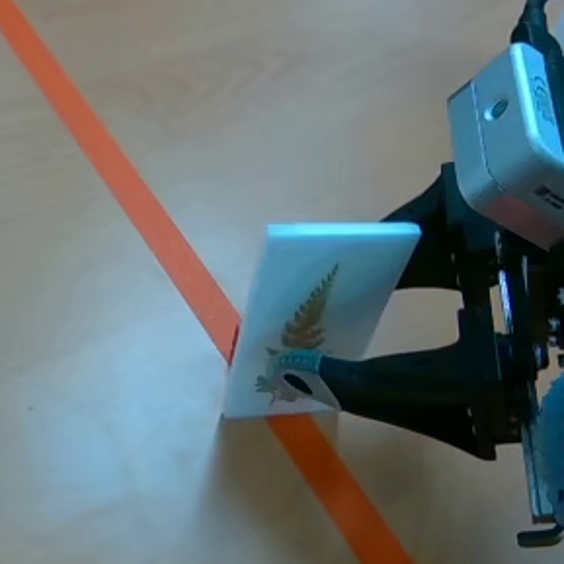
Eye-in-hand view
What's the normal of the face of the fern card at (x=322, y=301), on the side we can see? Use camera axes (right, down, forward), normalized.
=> [0.21, 0.72, -0.66]
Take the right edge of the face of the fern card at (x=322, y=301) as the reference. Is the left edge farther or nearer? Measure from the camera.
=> nearer
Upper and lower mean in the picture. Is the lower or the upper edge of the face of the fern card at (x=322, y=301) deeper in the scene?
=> the lower edge
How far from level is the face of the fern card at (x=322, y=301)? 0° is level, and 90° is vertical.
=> 84 degrees
